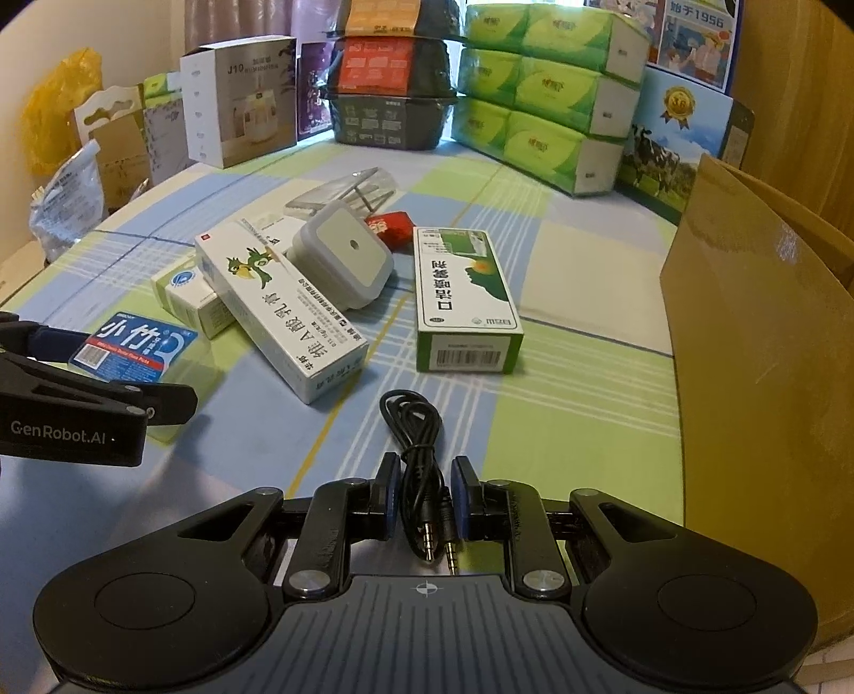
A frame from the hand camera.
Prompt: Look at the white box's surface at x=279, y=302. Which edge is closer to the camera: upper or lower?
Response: the lower edge

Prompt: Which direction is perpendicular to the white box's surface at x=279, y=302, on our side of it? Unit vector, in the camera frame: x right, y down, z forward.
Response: (0.28, -0.59, -0.76)

